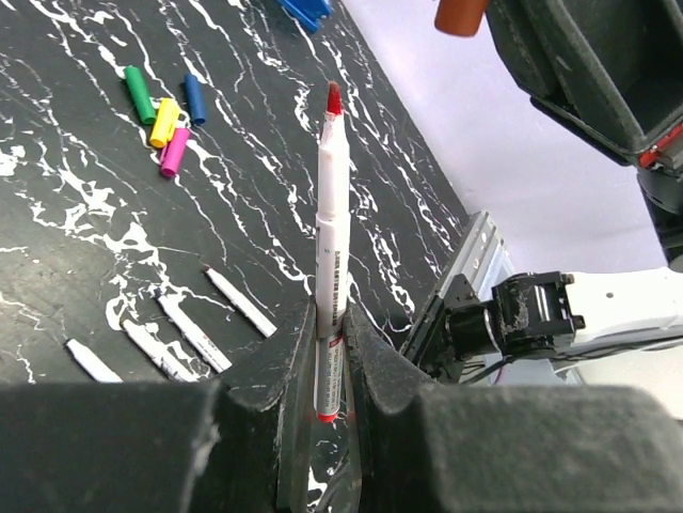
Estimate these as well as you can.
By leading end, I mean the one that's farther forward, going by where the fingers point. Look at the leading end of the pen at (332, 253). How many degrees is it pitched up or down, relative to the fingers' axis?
73 degrees up
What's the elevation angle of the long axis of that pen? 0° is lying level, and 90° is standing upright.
39 degrees
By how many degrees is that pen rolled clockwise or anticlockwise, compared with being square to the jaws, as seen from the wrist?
2 degrees clockwise
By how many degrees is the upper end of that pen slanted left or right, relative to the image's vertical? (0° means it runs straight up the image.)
2 degrees right
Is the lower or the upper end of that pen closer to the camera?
the upper end
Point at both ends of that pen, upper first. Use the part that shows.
(337, 82) and (327, 421)
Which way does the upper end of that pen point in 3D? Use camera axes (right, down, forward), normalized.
x=0.04, y=-0.84, z=-0.54
